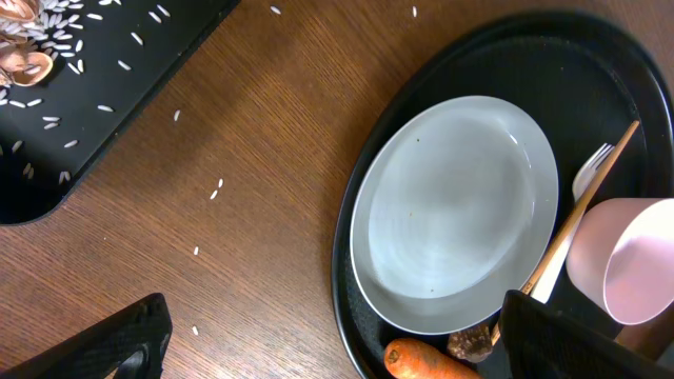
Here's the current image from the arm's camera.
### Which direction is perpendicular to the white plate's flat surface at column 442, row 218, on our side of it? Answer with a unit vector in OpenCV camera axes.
[0.31, 0.22, -0.92]

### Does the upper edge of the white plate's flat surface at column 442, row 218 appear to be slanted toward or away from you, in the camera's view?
toward

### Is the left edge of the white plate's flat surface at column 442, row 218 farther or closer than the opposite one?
closer

